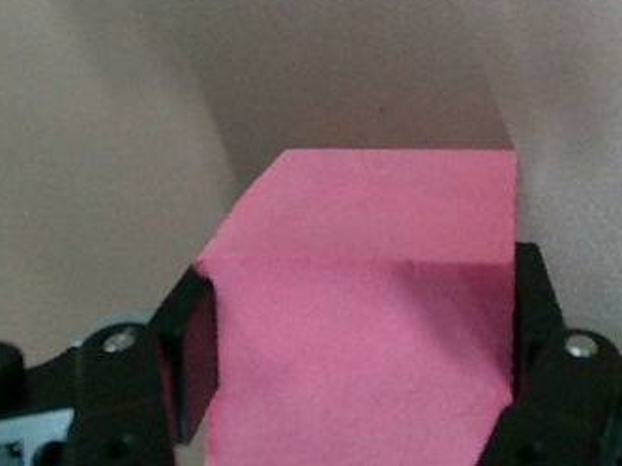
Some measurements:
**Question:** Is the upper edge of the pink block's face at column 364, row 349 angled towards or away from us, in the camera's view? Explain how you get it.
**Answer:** Normal (right, down, forward): x=-0.27, y=0.35, z=-0.90
Result: towards

